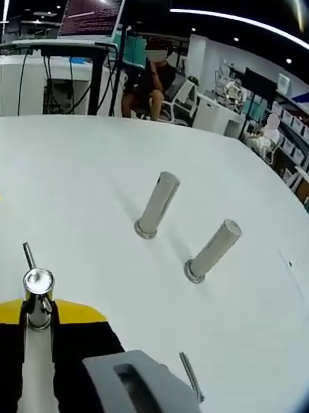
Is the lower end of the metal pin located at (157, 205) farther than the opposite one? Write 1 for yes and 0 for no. 1
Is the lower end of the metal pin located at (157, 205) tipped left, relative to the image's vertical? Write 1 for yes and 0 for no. 1
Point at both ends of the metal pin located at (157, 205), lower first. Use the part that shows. (140, 236) and (172, 174)
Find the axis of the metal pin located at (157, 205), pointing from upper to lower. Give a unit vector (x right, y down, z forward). [-0.41, 0.74, 0.53]
